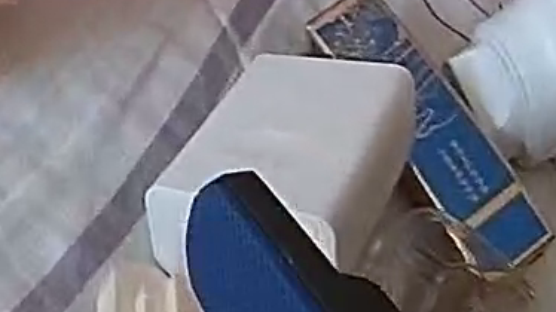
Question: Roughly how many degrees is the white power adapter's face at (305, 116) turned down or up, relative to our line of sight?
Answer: Up by 54 degrees.

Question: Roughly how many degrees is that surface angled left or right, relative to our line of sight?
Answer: Left by 3 degrees.

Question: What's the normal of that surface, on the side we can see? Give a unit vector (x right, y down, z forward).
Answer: x=-0.03, y=-0.78, z=-0.62

